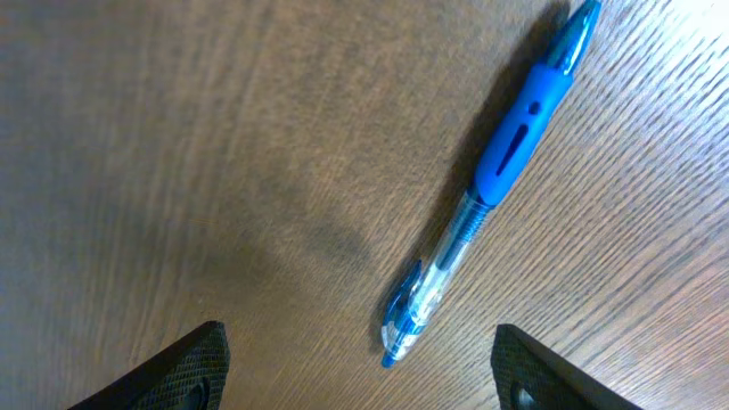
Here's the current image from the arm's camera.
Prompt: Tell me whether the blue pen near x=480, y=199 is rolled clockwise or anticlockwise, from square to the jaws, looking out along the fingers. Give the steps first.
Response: Ends: lower x=378, y=362; upper x=601, y=2
Axis, upper to lower (right, down, forward): x=-0.33, y=0.79, z=0.52
Fingers: x=0.00, y=-0.42, z=0.91
Result: clockwise

